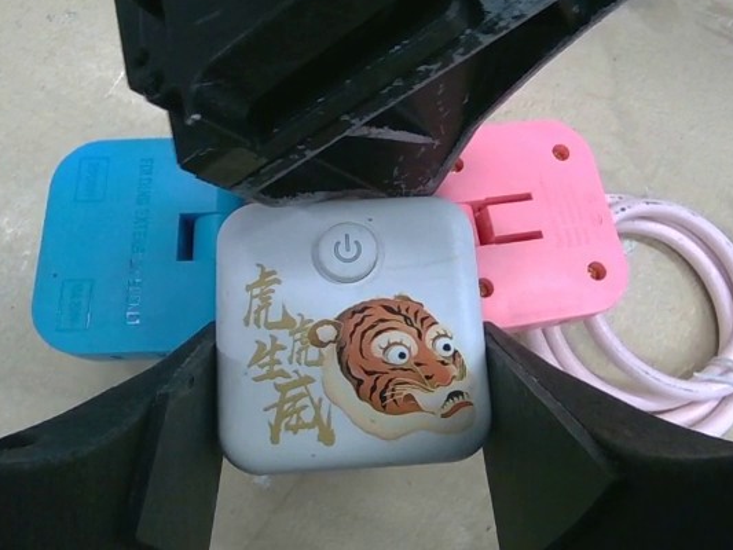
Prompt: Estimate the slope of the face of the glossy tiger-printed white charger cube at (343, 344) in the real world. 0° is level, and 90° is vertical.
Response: 6°

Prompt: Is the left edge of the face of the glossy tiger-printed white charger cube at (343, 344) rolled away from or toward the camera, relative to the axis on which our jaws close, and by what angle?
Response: toward the camera by 3°

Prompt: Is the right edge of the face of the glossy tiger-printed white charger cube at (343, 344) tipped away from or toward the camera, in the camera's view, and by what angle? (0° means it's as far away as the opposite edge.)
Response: away from the camera by 1°

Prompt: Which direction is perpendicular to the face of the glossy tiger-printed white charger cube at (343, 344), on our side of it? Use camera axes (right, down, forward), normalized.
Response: [0.06, -0.15, -0.99]

